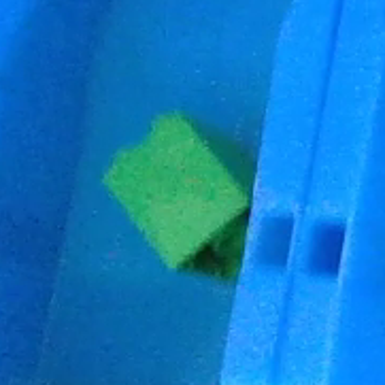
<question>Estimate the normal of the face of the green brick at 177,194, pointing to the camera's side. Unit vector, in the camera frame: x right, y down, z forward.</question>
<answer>x=-0.52, y=-0.20, z=-0.83</answer>
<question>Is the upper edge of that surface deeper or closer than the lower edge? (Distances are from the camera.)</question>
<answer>Deeper.</answer>
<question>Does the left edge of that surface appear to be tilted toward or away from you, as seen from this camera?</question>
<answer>Away.</answer>
